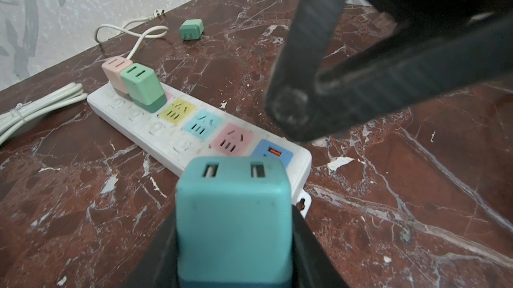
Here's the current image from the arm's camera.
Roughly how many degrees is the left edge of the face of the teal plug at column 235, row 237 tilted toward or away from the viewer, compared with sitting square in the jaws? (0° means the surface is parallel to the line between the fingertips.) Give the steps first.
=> Normal (right, down, forward): [0.00, 0.26, -0.97]
Line between the fingertips: [1.00, -0.01, 0.09]
Result: 5 degrees away.
